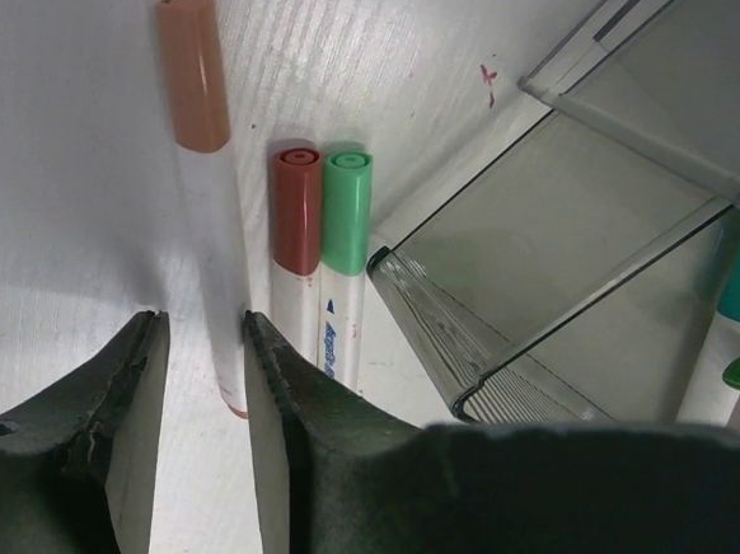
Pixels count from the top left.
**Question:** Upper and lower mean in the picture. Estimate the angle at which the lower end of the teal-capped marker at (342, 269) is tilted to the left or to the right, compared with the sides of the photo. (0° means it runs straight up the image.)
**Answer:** left by 3 degrees

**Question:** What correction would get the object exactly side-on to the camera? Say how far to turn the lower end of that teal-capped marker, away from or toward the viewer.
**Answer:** turn it toward the viewer by 40 degrees

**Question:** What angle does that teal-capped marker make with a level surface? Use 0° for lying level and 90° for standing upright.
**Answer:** 1 degree

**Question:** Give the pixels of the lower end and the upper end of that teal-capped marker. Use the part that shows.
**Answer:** (337, 387) and (347, 151)

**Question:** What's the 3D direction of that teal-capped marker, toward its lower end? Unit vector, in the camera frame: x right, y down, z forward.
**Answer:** (-0.07, 0.78, 0.62)

